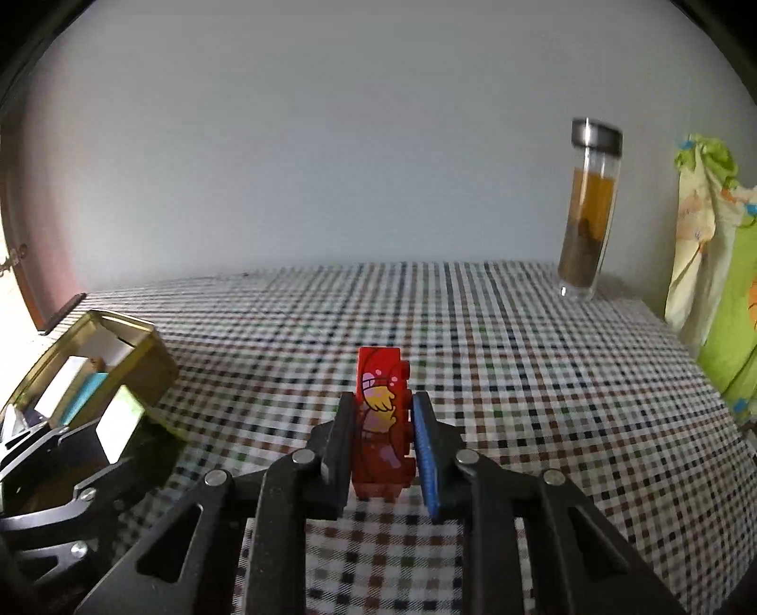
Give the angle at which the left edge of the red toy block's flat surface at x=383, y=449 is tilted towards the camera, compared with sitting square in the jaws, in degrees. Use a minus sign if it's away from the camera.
1
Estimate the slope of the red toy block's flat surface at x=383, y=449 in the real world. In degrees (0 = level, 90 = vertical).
30°
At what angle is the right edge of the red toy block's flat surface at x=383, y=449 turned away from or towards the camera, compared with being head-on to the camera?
1° away from the camera
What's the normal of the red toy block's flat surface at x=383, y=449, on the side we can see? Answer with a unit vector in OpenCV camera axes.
(0.00, -0.48, -0.88)
